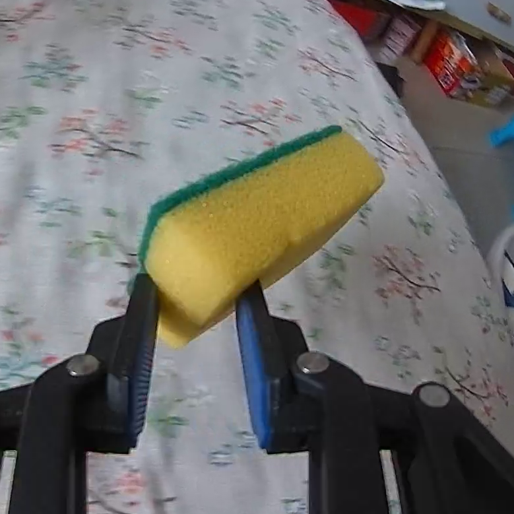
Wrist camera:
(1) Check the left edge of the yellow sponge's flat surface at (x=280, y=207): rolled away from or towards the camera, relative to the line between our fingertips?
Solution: towards
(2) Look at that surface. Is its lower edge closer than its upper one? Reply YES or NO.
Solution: YES
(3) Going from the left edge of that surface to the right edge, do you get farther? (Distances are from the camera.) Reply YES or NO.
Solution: YES
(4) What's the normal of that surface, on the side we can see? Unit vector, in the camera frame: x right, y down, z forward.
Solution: (0.31, -0.37, -0.87)
